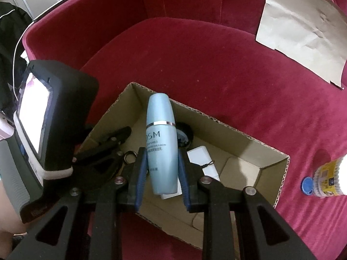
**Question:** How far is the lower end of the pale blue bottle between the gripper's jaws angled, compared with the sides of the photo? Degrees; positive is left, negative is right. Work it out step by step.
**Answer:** Ends: lower (164, 194); upper (160, 93)
Result: -2

